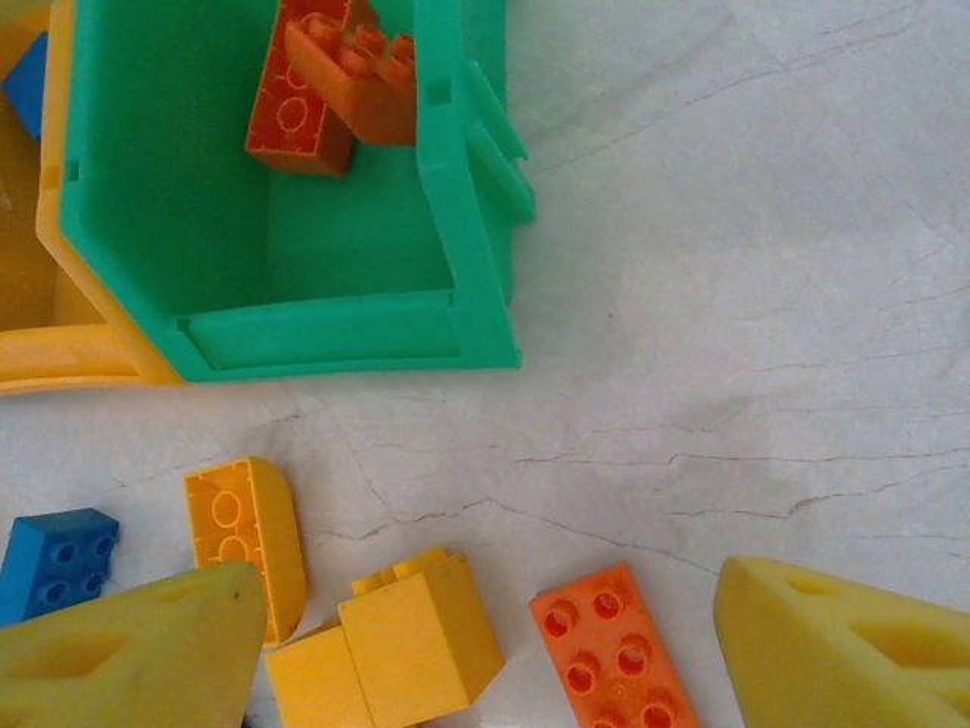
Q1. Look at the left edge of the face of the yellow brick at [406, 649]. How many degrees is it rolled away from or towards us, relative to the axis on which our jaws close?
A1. 19° away

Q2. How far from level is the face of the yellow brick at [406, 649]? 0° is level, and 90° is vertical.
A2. 1°

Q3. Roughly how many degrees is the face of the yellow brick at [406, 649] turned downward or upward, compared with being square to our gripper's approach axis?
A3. 33° up

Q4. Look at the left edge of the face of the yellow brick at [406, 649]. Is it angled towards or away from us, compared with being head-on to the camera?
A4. Away

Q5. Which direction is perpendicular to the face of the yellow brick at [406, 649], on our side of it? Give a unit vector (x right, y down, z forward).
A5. (-0.32, -0.10, -0.94)

